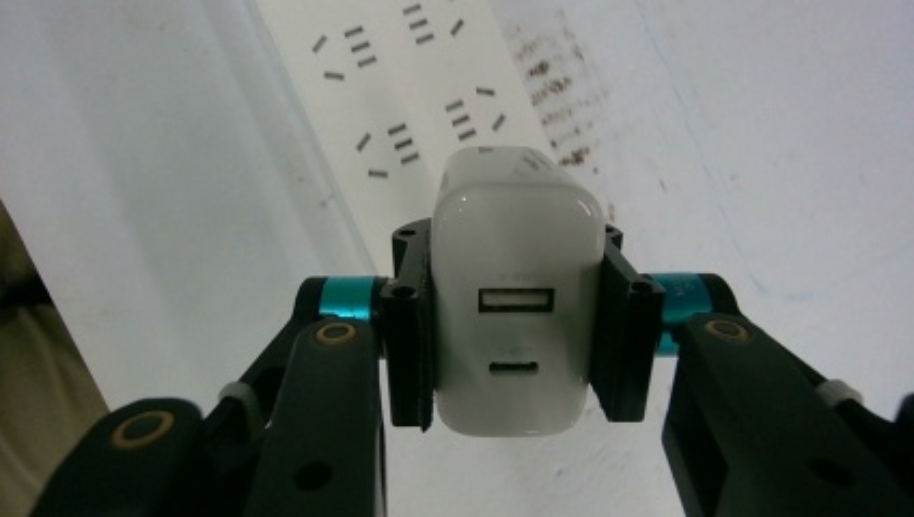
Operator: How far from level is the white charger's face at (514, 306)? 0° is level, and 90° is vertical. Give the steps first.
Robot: Normal (right, down, forward): x=0.02, y=0.28, z=-0.96
Up: x=0.12, y=0.02, z=-0.99
Result: 17 degrees
